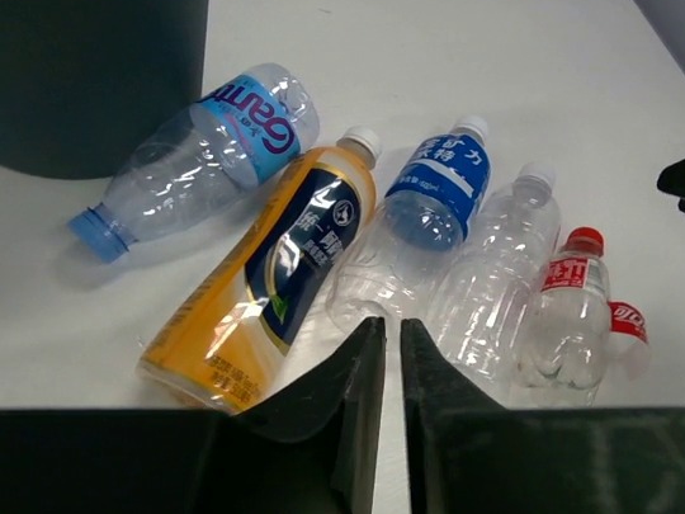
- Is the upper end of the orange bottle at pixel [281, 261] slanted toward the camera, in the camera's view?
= No
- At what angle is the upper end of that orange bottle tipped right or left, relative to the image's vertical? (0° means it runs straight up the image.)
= 33° right
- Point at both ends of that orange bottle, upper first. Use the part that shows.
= [367, 129] and [190, 403]
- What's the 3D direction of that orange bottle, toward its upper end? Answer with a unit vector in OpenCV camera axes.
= x=0.43, y=-0.75, z=0.50
